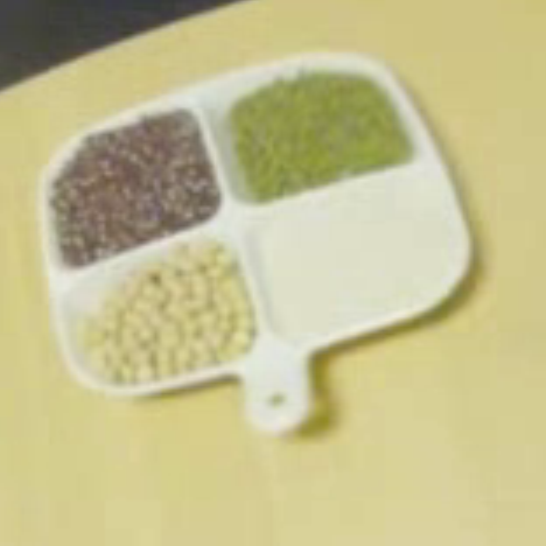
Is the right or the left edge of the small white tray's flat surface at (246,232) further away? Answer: Left
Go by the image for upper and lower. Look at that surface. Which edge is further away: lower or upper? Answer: Upper
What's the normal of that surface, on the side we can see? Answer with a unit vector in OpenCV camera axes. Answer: [-0.38, -0.51, -0.77]
